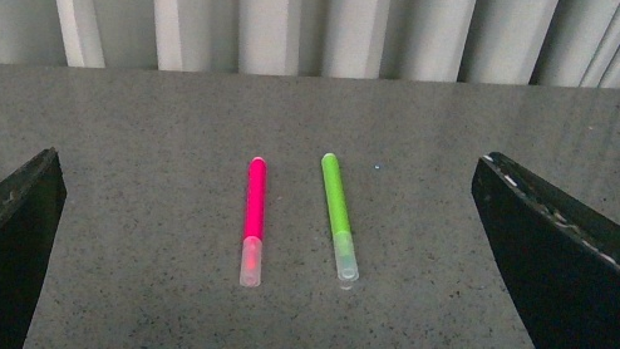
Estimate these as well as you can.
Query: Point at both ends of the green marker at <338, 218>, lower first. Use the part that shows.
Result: <350, 289> and <328, 153>
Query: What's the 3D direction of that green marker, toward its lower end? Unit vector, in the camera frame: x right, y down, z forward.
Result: [0.07, 0.69, -0.72]
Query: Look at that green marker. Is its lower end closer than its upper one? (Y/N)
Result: Y
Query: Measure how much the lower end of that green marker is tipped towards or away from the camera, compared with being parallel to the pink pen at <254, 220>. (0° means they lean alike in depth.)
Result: 0 deg
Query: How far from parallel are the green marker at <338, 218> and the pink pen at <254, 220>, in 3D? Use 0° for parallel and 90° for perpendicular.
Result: 3 deg
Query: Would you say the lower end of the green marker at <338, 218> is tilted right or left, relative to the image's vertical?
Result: right
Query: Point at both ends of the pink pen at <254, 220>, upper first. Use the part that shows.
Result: <259, 157> and <249, 287>
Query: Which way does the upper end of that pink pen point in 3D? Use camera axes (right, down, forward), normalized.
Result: [-0.02, -0.70, 0.71]
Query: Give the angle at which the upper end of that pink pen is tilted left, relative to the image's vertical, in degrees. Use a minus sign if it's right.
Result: -4
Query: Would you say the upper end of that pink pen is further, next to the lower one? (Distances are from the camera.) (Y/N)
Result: Y
